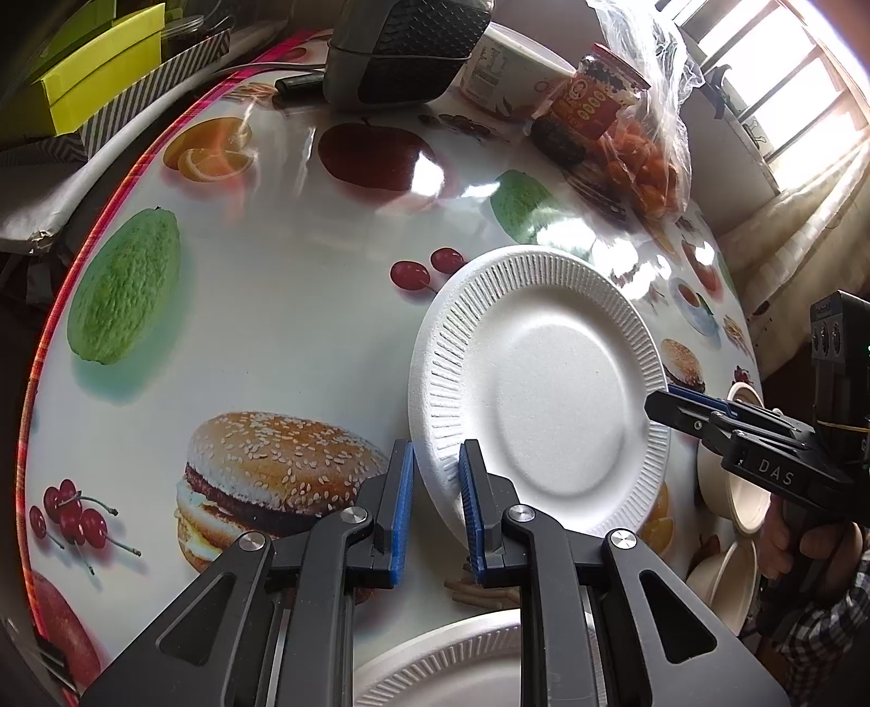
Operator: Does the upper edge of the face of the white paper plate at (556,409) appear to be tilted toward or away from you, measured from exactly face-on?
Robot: away
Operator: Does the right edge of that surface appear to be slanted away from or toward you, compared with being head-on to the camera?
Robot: away
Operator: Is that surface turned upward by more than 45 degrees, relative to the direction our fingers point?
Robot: nope
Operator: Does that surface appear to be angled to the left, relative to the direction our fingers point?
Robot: nope
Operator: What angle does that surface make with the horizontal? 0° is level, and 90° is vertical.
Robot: 3 degrees
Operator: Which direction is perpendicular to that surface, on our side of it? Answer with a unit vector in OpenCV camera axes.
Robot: (0.33, -0.29, -0.90)
